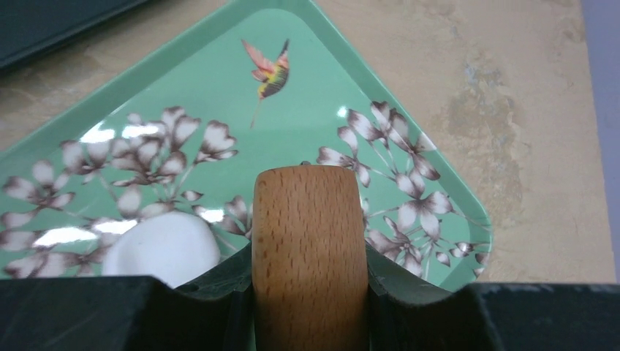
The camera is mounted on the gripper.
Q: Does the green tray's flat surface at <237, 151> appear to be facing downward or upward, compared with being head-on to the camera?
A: Up.
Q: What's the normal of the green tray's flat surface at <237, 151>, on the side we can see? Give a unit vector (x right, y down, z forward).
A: (0.20, -0.11, -0.97)
